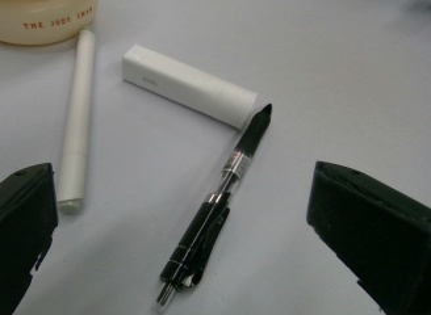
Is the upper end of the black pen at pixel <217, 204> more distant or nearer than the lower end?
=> more distant
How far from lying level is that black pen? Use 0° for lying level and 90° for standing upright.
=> 0 degrees
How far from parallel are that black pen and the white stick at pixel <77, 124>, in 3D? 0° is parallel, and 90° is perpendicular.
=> 34 degrees
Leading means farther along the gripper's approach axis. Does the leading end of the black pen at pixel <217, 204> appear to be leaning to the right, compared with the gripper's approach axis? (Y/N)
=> Y
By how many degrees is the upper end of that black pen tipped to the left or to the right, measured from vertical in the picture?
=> right by 27 degrees
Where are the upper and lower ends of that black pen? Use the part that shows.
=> <268, 103> and <164, 309>
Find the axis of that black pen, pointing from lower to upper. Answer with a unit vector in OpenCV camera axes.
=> [0.38, -0.67, 0.64]
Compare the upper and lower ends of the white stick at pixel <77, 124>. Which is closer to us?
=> lower
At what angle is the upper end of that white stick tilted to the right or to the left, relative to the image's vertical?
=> right by 7 degrees
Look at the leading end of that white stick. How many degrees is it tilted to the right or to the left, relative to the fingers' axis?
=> left by 5 degrees
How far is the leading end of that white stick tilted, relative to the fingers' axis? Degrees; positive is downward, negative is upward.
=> -37
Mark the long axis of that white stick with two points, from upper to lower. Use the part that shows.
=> <88, 29> and <67, 214>
